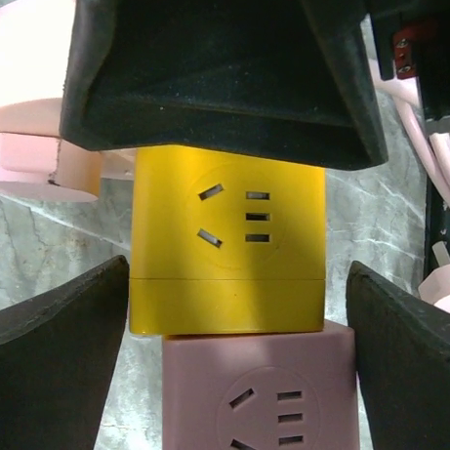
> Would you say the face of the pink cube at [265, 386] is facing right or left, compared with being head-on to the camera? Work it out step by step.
Normal (right, down, forward): (0.12, -0.05, -0.99)
Result: Right.
